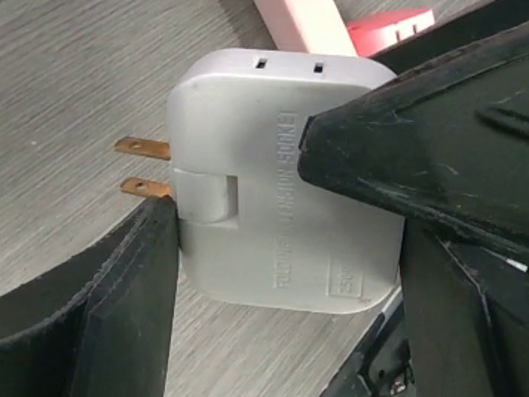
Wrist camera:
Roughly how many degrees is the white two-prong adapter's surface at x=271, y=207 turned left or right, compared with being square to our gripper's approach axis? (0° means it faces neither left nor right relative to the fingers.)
8 degrees left

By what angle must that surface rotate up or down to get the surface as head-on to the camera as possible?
Turn it 32 degrees up

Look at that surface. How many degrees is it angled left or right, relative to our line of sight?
11 degrees left

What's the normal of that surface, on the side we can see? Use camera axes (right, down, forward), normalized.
x=-0.17, y=0.50, z=-0.85

